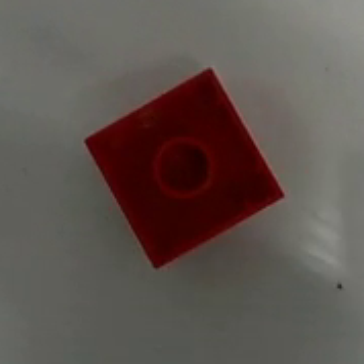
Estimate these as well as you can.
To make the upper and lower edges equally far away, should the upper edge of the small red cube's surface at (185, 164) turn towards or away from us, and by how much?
turn it 2 degrees towards us
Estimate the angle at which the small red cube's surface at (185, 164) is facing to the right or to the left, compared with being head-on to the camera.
1 degree left
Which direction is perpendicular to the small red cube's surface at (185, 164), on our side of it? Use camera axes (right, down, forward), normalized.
x=-0.01, y=-0.02, z=-1.00
